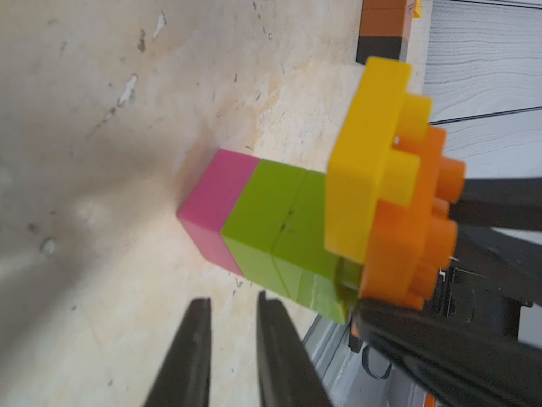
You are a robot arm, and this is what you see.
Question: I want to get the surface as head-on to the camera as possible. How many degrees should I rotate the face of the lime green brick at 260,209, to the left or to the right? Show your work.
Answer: Normal (right, down, forward): x=-0.21, y=-0.53, z=-0.82
Result: Turn it to the right by 16°

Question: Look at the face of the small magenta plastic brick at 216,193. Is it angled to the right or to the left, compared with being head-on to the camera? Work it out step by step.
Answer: Normal (right, down, forward): x=-0.22, y=-0.52, z=-0.82
Result: To the left

